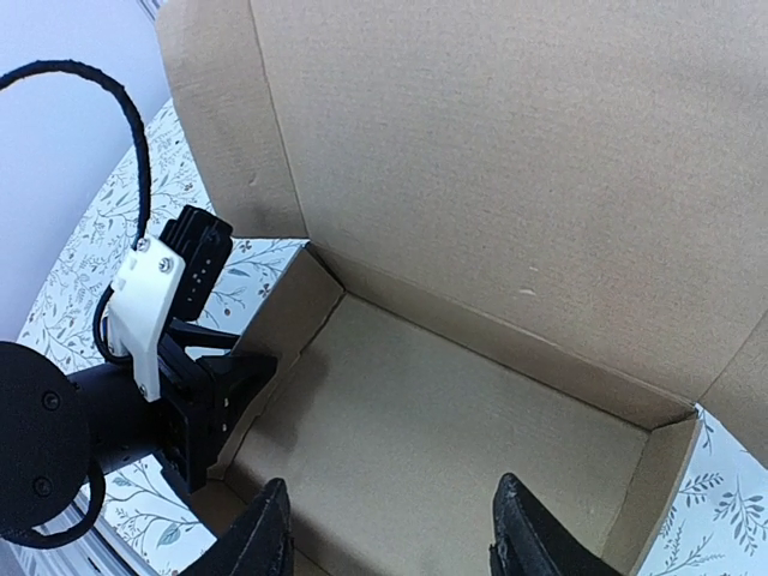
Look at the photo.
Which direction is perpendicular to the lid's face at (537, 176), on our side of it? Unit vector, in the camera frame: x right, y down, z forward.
[-0.59, 0.61, -0.53]
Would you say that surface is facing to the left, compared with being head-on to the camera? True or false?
true
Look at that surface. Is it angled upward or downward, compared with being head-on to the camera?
down
